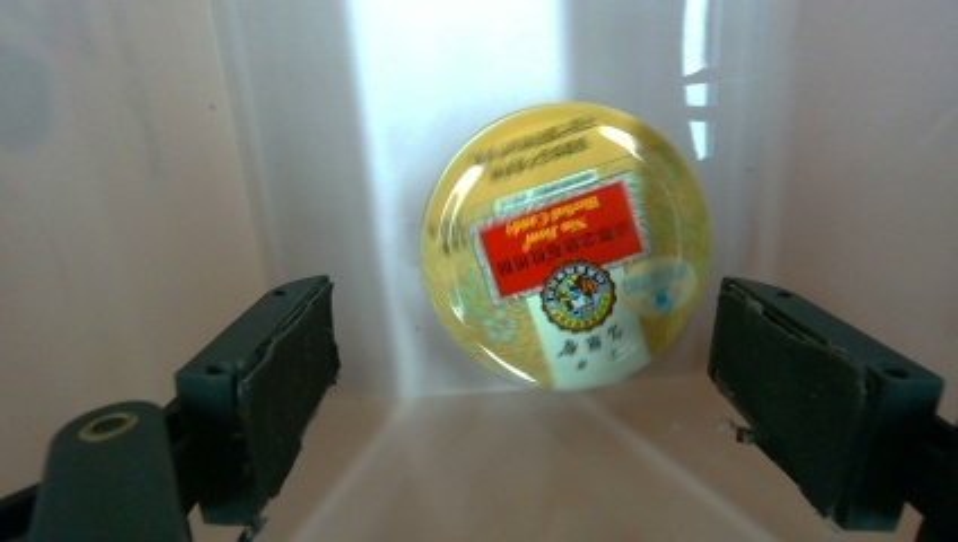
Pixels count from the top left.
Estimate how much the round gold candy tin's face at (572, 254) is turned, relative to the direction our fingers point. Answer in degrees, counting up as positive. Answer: 3
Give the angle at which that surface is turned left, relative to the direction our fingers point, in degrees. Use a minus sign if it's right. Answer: -1
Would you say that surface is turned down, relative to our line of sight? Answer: yep
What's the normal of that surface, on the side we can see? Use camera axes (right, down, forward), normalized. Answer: (0.02, 0.26, -0.97)
